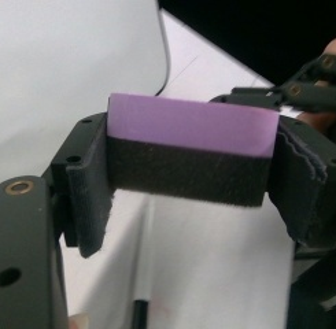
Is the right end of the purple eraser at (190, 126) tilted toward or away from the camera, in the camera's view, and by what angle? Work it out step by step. Ends: right (275, 136); left (107, 116)
Axis, left to right (right, down, forward): [0.98, 0.14, -0.13]
Result: 4° toward
